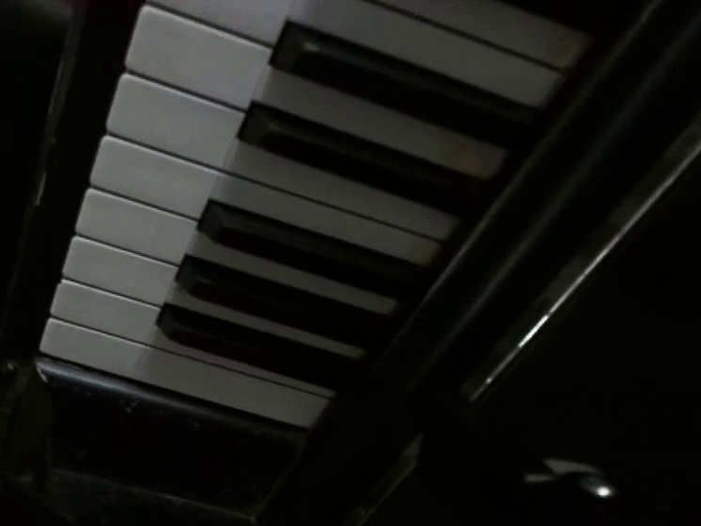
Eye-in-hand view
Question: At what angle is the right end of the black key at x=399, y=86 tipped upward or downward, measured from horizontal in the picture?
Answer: Downward by 21 degrees

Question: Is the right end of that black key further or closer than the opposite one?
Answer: Further

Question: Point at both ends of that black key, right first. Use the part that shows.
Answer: x=531, y=135 and x=278, y=40

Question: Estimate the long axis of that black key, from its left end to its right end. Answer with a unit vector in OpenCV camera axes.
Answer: [0.85, 0.31, 0.43]

